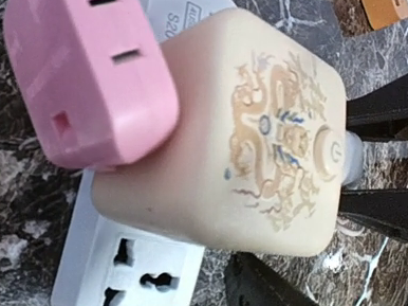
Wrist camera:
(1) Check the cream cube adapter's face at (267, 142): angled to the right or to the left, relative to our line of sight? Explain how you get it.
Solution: Normal (right, down, forward): x=0.59, y=-0.03, z=-0.81
Result: right
